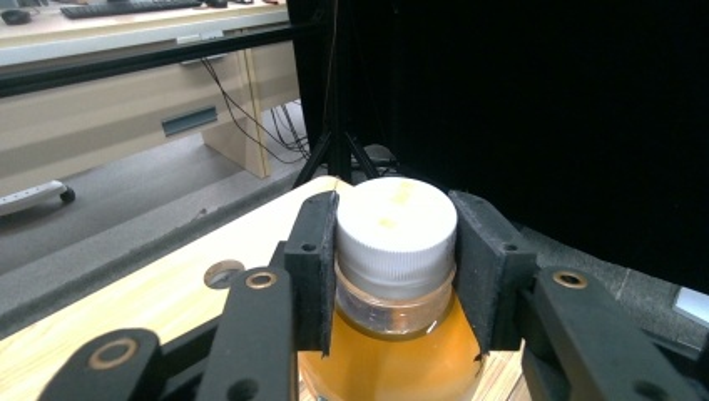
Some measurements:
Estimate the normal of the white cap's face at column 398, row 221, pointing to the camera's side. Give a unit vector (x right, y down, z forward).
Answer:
(-0.01, -0.82, -0.58)
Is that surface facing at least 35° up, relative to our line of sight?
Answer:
yes
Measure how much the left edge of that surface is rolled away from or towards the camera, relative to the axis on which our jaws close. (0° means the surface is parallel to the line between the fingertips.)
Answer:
0°
